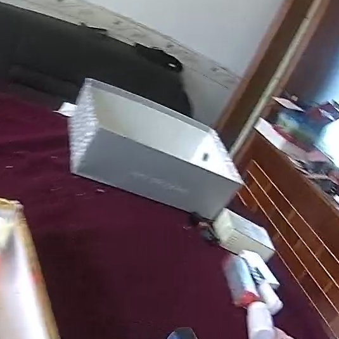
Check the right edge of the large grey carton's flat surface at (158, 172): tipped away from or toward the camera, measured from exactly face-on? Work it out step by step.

Normal (right, down, forward): (0.19, 0.62, -0.76)
Result: away

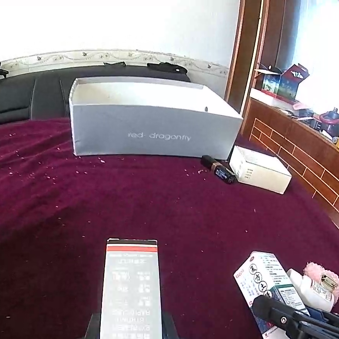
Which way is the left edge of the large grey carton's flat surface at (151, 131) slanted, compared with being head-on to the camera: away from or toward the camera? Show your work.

Normal (right, down, forward): (0.23, 0.62, -0.75)
Result: toward

